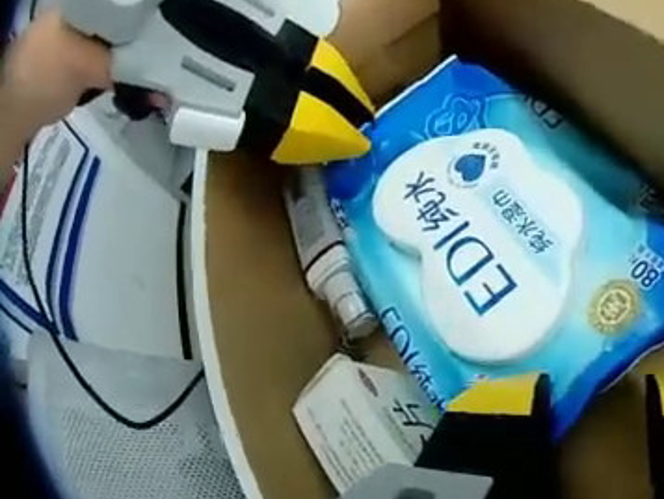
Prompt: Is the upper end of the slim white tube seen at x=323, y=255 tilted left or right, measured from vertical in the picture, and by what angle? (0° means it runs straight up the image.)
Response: Left by 21 deg

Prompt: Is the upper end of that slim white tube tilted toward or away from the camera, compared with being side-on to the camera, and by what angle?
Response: Away from the camera by 40 deg

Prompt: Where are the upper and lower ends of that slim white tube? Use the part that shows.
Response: x=295, y=169 and x=360, y=338

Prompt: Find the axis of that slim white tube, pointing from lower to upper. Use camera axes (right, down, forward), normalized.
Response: (-0.31, -0.73, 0.61)

